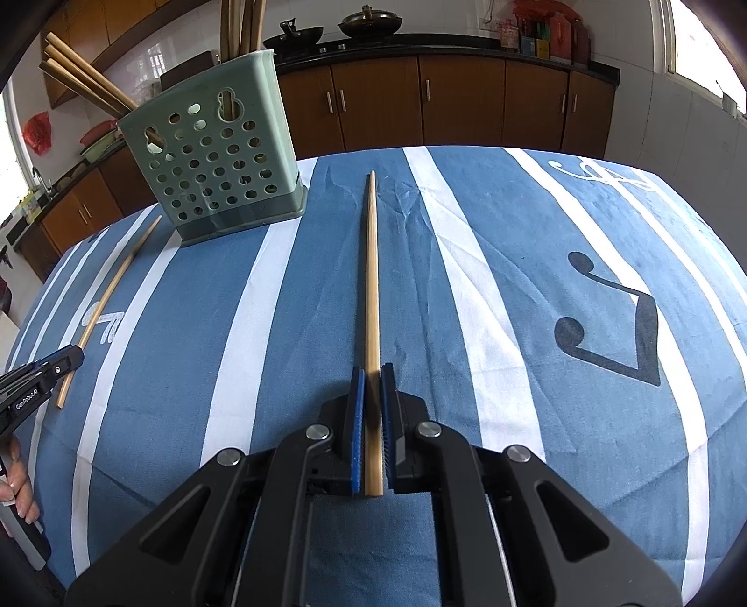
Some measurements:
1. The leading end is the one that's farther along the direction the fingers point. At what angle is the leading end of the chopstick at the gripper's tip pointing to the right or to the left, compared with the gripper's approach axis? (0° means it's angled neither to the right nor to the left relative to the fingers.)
left by 1 degree
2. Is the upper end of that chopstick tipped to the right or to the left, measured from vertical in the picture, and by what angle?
0 degrees
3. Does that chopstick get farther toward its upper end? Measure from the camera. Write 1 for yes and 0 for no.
1
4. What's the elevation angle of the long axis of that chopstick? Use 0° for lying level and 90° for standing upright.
0 degrees
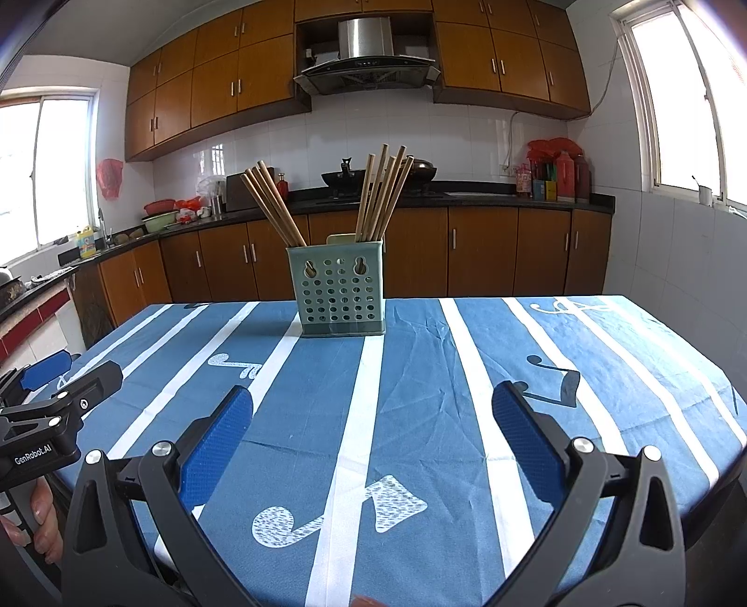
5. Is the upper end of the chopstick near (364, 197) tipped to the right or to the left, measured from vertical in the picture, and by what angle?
right by 10 degrees
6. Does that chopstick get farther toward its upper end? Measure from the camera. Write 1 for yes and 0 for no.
0
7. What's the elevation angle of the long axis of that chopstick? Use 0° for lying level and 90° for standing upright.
69 degrees
